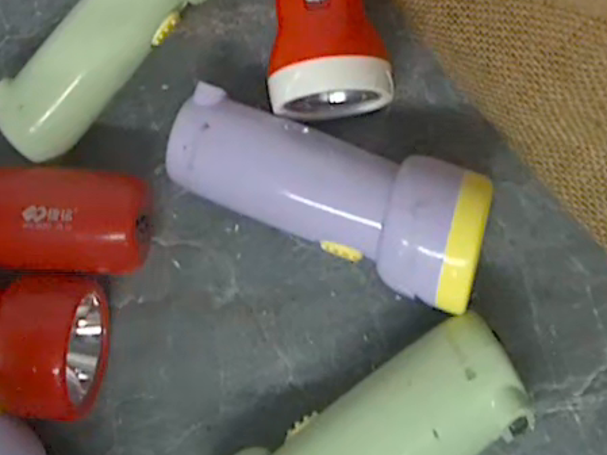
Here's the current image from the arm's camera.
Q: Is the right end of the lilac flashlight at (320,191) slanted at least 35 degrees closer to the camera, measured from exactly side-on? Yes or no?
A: no
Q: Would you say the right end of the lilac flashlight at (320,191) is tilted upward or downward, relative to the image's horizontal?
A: down
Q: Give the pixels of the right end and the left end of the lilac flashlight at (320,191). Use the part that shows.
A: (479,257) and (171,130)
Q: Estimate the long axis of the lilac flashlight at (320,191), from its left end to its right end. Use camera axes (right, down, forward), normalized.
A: [0.91, 0.34, -0.23]
